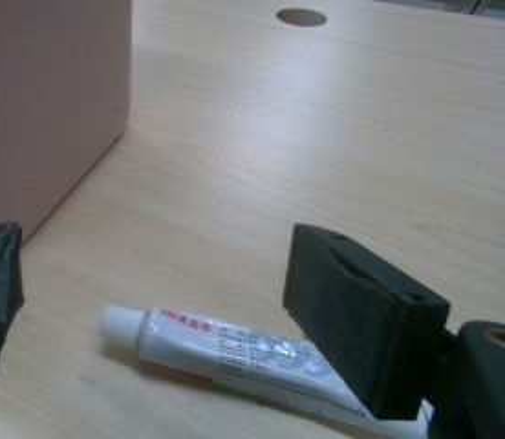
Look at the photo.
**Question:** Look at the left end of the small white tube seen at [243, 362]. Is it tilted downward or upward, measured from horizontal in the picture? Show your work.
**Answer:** Ends: left [105, 312]; right [429, 431]
Result: Up

